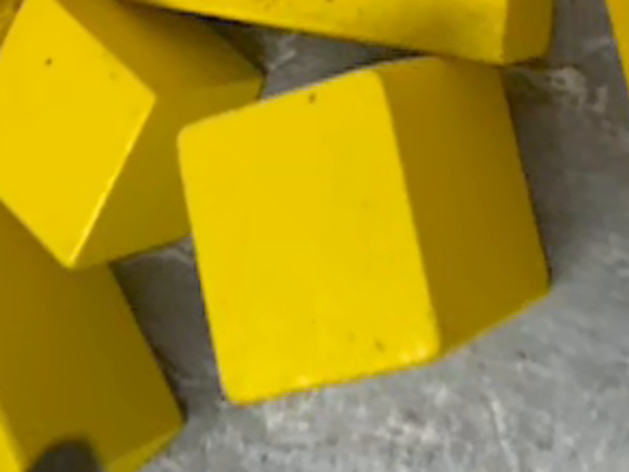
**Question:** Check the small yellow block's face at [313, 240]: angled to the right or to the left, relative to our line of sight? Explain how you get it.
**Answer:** Normal (right, down, forward): (-0.51, 0.16, -0.85)
Result: Left.

